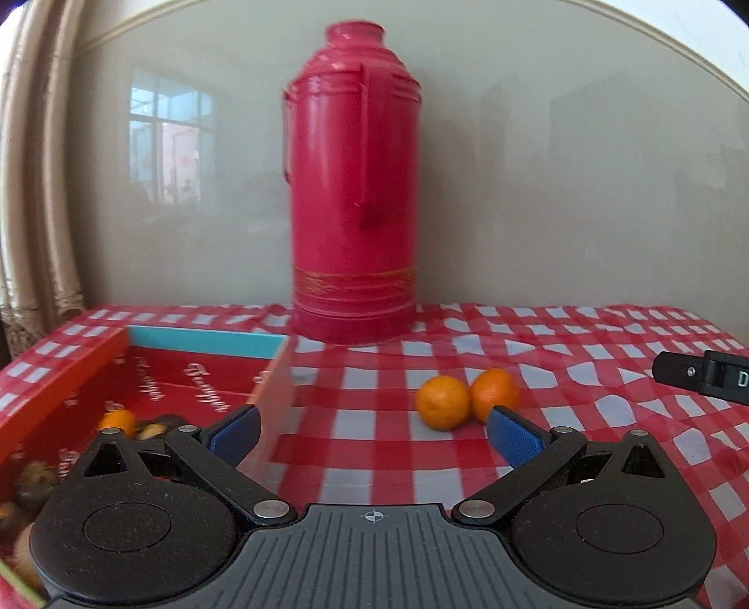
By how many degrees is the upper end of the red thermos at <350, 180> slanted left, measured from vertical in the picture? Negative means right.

0

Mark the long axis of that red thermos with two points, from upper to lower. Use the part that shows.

<350, 20> and <353, 344>

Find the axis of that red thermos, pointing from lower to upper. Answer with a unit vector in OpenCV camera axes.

x=0.00, y=-0.92, z=-0.38

